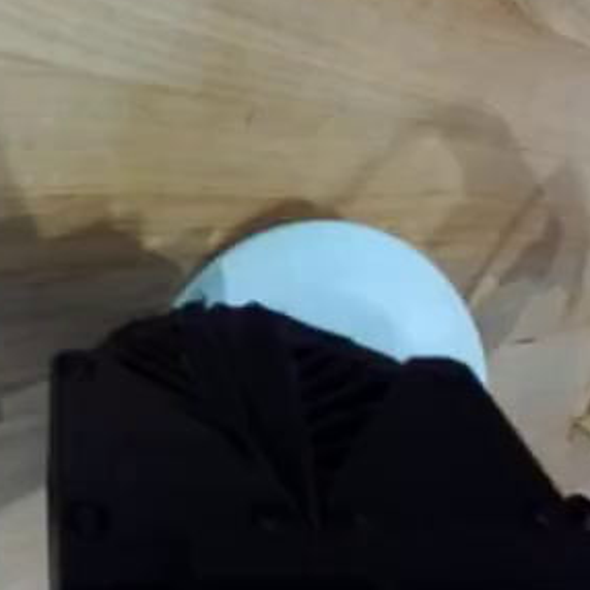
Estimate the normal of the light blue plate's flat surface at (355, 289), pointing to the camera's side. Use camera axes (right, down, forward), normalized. [0.47, 0.10, -0.87]
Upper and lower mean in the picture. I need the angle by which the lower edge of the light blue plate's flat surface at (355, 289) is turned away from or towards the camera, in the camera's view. 6 degrees away from the camera.
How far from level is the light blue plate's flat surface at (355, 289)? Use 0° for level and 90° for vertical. 32 degrees.
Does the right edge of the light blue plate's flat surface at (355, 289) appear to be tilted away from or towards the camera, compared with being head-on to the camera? Away from the camera.
